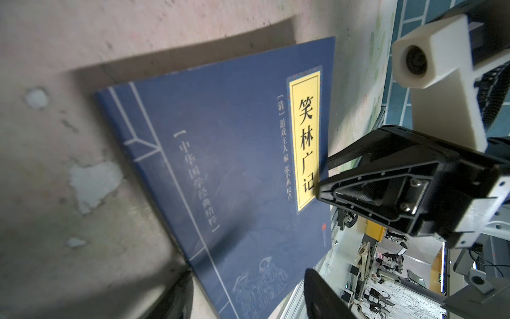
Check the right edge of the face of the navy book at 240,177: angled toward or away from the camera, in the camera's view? Away
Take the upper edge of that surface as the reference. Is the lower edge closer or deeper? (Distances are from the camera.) Deeper
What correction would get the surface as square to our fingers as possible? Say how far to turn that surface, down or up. Turn it 7° down
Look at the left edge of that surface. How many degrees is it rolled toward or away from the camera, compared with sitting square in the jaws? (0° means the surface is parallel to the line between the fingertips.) 38° toward
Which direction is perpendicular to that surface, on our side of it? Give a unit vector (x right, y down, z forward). [0.65, 0.21, -0.73]
